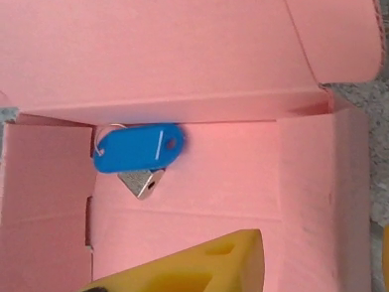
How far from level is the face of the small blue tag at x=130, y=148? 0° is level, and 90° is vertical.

9 degrees

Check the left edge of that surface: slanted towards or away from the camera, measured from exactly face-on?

away

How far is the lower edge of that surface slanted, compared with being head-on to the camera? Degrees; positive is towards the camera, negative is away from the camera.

8

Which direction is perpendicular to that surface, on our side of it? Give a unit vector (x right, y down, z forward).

[-0.56, -0.10, -0.82]

